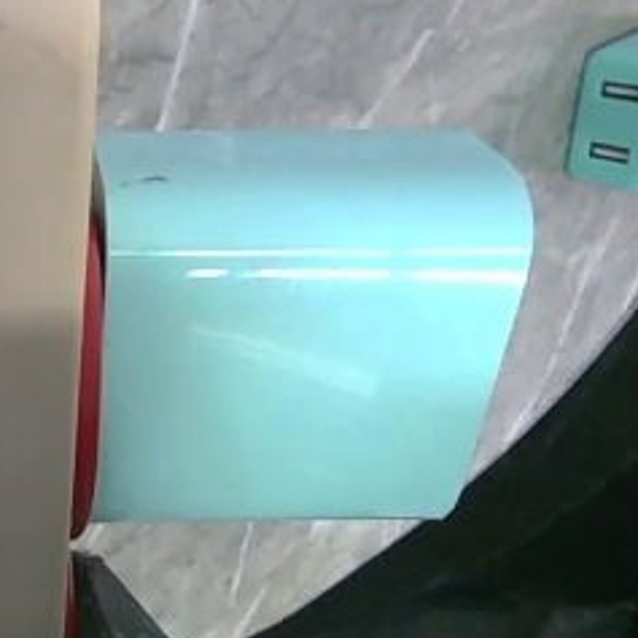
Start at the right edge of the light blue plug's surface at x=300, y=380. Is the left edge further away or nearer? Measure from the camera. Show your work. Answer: Normal (right, down, forward): x=0.27, y=0.47, z=-0.84
Result: nearer
